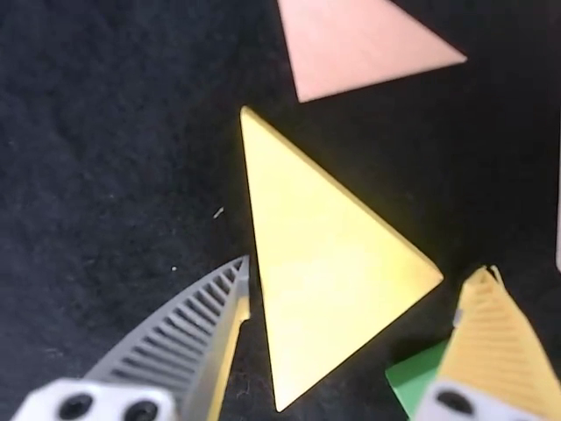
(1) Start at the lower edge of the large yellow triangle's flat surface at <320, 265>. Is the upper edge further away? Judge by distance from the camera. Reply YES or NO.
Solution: NO
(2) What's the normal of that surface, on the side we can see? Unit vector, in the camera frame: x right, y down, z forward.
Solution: [-0.01, 0.43, -0.90]
